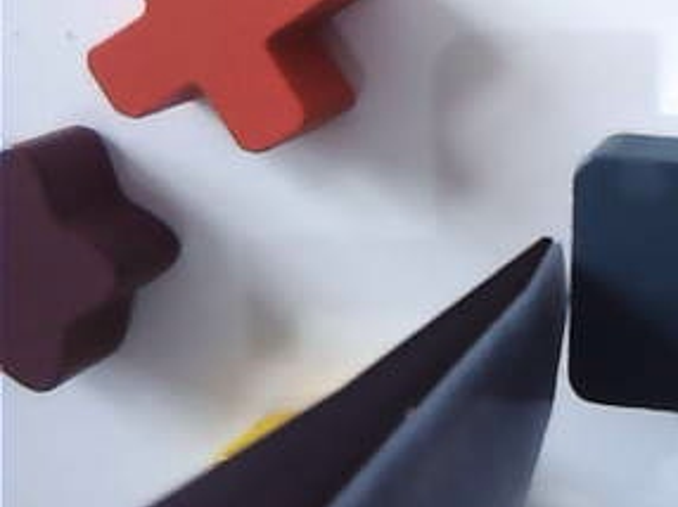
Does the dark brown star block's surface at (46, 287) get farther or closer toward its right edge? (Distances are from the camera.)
closer
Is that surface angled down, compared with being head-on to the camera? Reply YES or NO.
YES
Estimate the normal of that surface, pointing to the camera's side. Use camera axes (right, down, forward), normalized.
x=-0.42, y=0.30, z=-0.86
